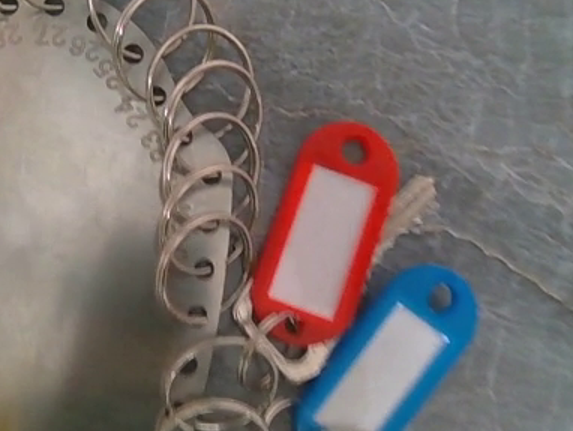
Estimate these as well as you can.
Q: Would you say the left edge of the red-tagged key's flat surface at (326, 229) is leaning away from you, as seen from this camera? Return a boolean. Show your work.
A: Normal (right, down, forward): [0.20, -0.21, -0.96]
Result: False
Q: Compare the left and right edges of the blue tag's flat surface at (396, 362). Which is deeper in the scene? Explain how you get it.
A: Normal (right, down, forward): [0.13, 0.07, -0.99]
Result: The right edge.
